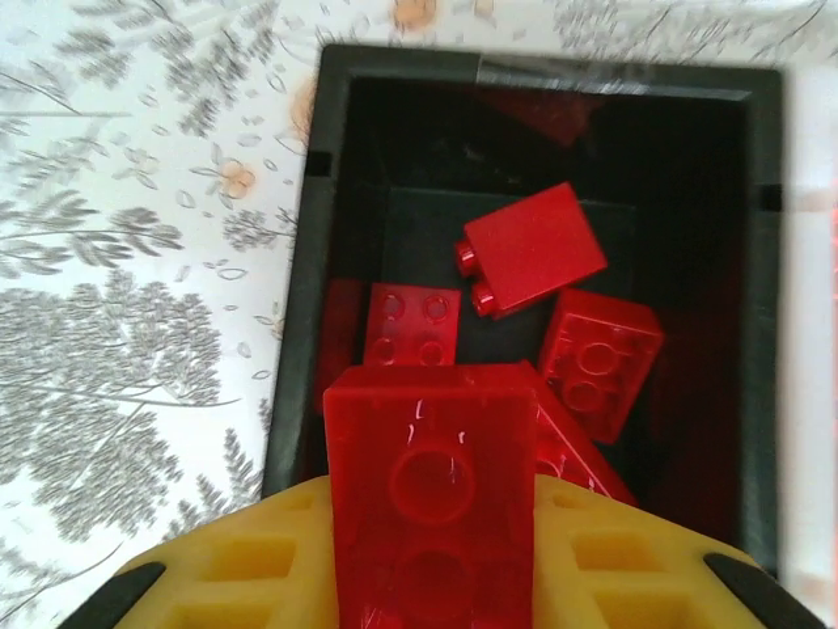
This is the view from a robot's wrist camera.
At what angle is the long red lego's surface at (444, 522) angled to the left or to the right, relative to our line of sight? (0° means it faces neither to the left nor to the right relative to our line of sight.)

to the left by 1 degree

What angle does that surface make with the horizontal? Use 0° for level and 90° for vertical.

9 degrees

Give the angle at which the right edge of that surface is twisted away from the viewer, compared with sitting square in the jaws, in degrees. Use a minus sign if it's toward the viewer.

-2

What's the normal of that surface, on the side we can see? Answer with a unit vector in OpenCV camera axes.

[-0.05, 0.03, -1.00]

